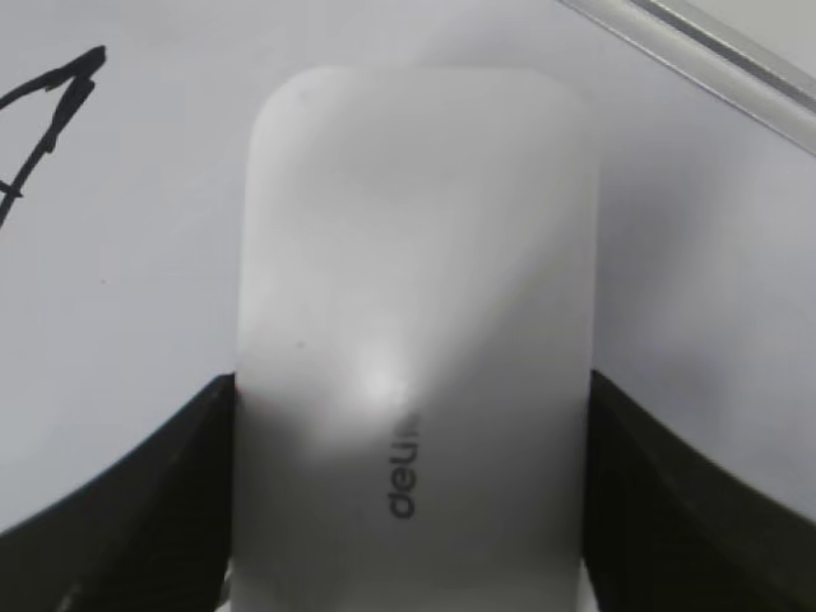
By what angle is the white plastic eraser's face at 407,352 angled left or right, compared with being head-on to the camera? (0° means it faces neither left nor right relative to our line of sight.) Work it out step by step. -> Normal (right, down, forward): [-0.02, 0.00, -1.00]
Result: left by 1 deg
